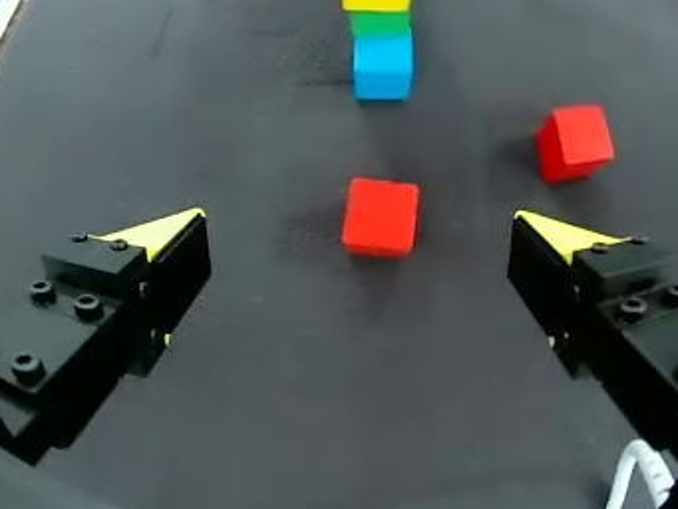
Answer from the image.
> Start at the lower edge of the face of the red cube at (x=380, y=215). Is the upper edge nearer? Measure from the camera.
No.
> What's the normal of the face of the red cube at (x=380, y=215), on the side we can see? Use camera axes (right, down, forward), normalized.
[-0.09, -0.11, -0.99]
